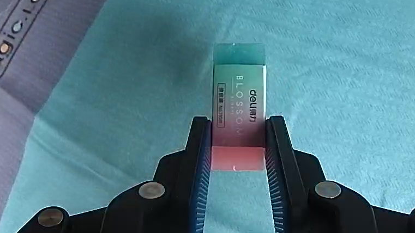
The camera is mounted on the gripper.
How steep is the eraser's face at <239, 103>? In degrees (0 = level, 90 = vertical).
13 degrees

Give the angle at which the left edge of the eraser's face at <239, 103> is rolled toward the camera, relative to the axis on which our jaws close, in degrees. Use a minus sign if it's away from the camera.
0

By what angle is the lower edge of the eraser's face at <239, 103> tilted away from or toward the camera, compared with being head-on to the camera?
Toward by 7 degrees

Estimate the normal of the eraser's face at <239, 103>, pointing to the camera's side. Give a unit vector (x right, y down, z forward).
[-0.08, -0.08, -0.99]

